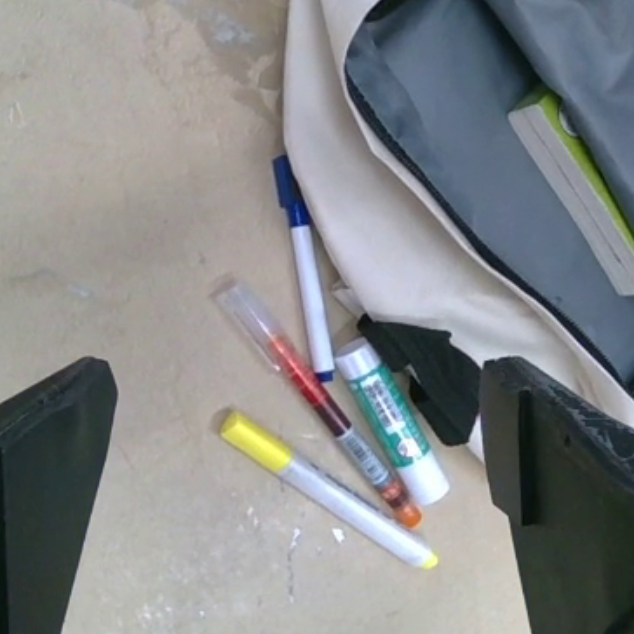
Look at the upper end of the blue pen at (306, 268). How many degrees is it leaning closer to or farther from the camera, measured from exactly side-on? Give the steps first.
Ends: upper (284, 155); lower (327, 382)
Axis, lower to upper (right, down, forward): x=-0.19, y=-0.98, z=0.00
Result: 4° farther.
